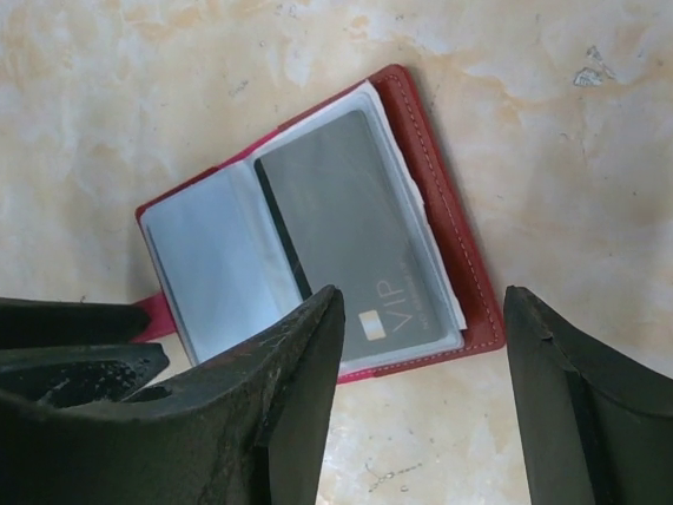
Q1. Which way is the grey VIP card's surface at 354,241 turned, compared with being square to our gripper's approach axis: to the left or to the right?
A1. to the left

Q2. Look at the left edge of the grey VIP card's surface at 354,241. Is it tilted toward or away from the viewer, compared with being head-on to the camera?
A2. away from the viewer

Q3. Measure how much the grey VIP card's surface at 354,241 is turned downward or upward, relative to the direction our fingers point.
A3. upward by 39 degrees

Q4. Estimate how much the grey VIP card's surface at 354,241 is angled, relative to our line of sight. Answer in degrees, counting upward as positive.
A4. -13

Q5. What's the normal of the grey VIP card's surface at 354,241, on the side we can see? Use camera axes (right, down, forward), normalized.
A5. x=-0.56, y=0.21, z=-0.80

